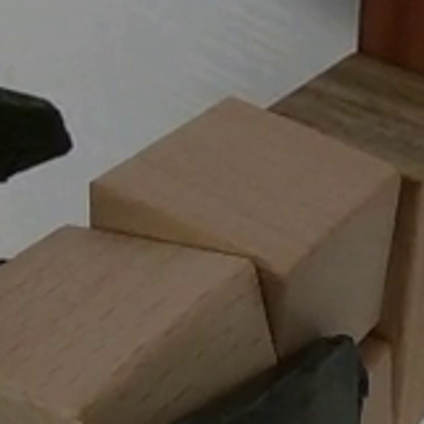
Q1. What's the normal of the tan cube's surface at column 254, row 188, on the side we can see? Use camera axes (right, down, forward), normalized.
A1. [-0.01, -0.76, -0.65]

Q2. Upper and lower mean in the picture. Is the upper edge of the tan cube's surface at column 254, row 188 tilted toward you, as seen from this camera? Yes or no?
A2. no

